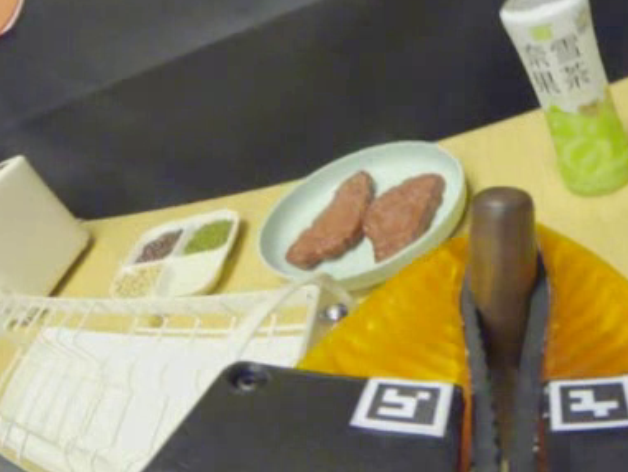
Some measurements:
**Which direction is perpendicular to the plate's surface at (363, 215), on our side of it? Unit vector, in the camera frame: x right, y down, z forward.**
[-0.49, -0.70, -0.52]

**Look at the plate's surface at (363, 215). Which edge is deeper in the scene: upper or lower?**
Upper.

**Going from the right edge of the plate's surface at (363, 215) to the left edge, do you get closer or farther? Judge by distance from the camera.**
Farther.

